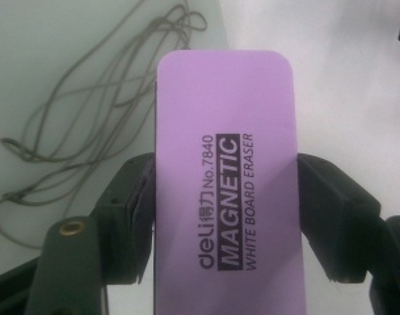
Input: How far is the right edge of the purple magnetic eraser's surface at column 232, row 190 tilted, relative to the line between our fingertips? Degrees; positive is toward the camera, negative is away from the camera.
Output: -2
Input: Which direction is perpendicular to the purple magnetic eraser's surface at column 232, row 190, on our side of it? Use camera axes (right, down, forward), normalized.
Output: x=0.04, y=-0.15, z=-0.99
